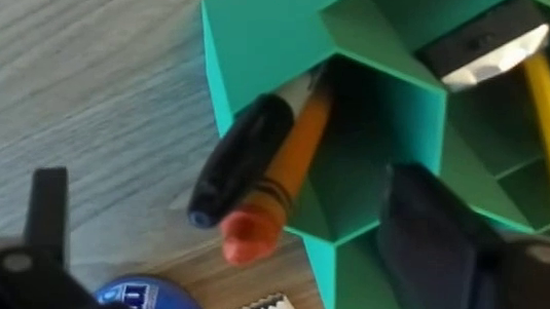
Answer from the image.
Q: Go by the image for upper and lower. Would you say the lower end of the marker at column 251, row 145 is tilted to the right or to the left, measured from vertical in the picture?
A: left
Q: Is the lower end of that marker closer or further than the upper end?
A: closer
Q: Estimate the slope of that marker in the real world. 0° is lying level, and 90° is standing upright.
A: 60 degrees
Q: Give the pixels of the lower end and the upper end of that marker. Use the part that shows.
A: column 191, row 224 and column 314, row 64
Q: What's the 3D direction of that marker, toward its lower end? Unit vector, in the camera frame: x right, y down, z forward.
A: (-0.38, 0.55, -0.75)
